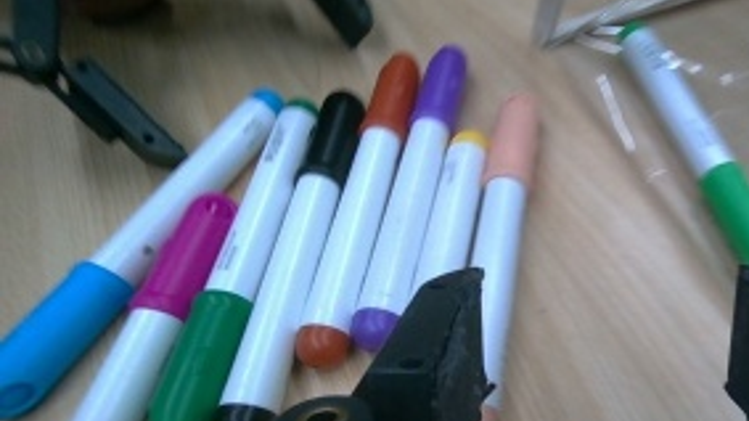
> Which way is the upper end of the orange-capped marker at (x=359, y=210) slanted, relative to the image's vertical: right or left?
right
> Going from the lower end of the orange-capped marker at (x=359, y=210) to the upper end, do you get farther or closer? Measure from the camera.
farther
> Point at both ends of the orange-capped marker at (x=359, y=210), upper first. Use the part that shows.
(x=406, y=54) and (x=313, y=367)
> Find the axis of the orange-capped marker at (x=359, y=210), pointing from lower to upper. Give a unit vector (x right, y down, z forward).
x=0.22, y=-0.80, z=0.56
